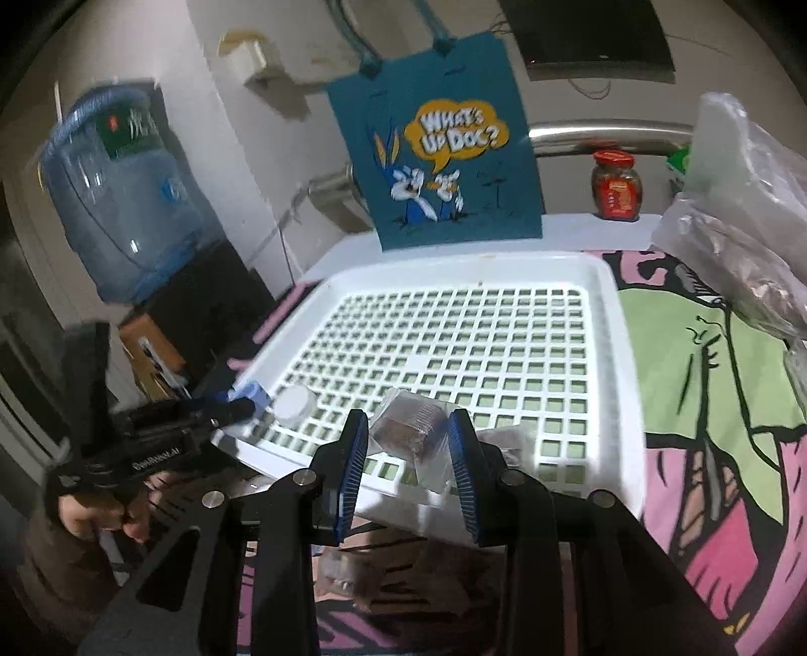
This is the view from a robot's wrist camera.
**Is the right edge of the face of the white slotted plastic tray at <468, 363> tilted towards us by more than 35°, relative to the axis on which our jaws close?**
No.

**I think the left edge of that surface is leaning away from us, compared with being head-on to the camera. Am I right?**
Yes.

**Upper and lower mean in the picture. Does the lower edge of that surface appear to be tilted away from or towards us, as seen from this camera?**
Towards us.

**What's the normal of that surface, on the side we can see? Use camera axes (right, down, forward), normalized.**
(-0.31, -0.75, -0.58)

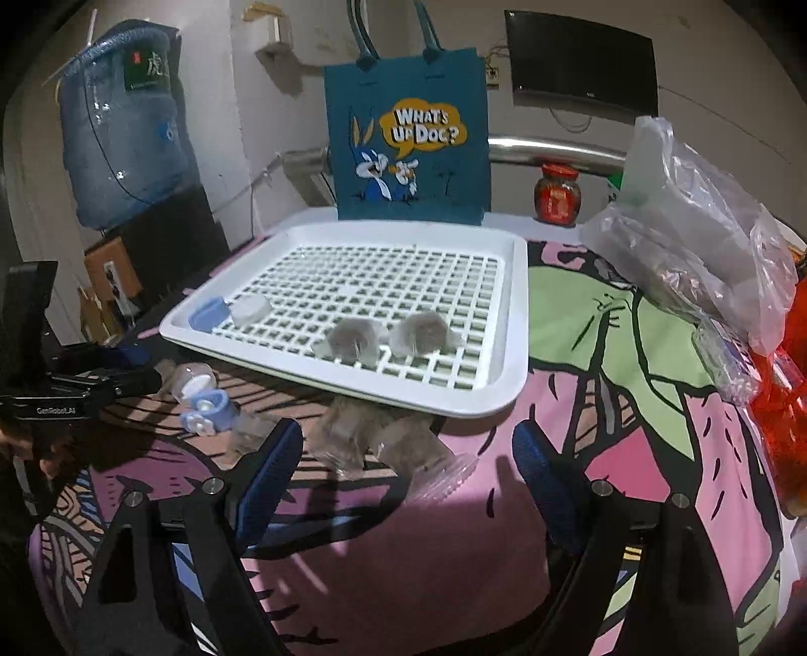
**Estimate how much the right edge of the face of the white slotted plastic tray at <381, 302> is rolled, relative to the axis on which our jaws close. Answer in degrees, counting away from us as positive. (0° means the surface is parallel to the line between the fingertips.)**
-4

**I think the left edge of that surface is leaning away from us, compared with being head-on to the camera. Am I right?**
Yes.

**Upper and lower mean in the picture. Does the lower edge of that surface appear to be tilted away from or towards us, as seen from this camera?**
Towards us.

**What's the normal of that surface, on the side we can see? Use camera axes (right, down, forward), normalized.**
(-0.08, -0.79, -0.60)

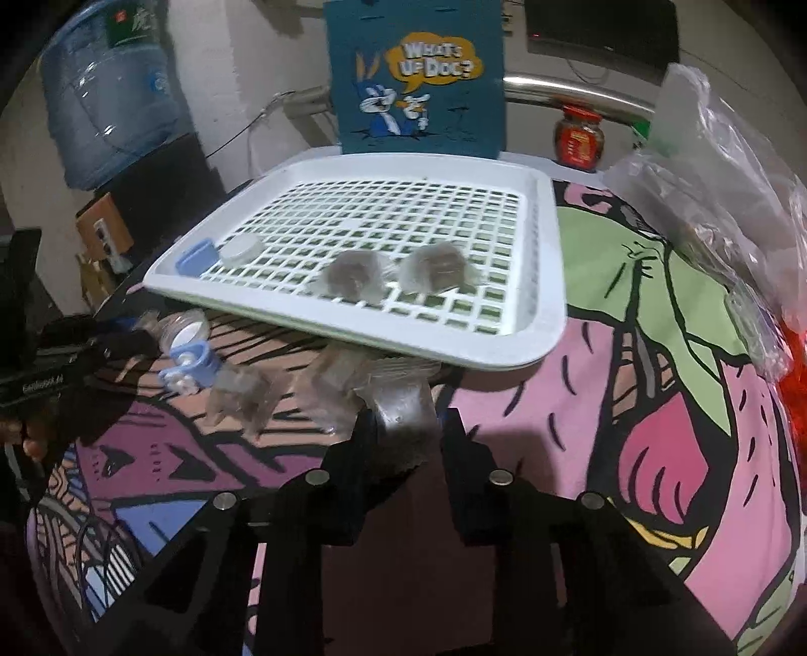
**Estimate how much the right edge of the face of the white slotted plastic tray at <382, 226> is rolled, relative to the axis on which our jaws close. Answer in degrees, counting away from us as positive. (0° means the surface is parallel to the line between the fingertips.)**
-5

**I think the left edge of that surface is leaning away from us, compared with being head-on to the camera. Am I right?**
Yes.

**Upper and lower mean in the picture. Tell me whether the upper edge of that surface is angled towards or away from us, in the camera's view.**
Away from us.

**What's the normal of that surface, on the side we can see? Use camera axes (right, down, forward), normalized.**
(-0.09, -0.68, -0.73)

